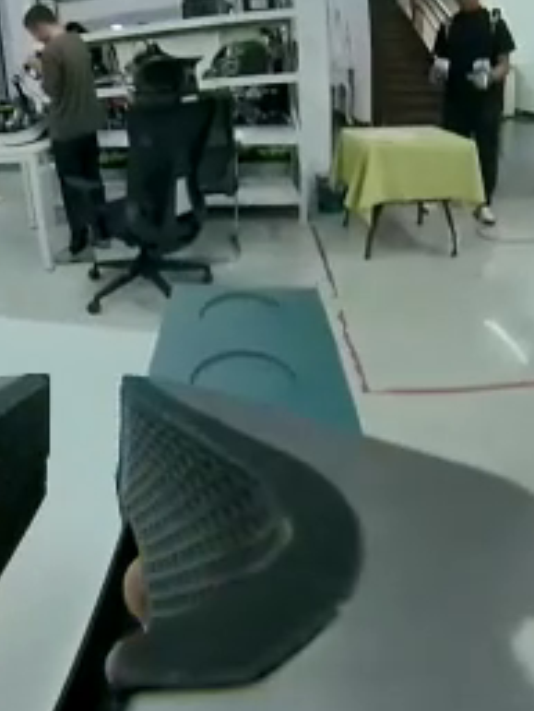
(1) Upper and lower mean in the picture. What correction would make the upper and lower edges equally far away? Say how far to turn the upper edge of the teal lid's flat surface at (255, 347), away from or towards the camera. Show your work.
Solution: Normal (right, down, forward): (0.09, -0.78, -0.62)
Result: turn it towards the camera by 53°
